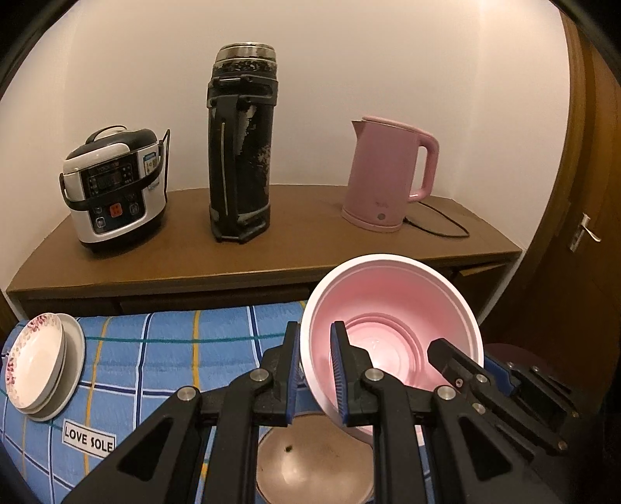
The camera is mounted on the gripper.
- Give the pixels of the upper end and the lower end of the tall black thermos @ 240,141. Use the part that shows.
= 251,42 and 239,243
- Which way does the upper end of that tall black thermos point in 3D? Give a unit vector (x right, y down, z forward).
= (0.12, -0.85, -0.52)
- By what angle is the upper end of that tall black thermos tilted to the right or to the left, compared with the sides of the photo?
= right by 3 deg
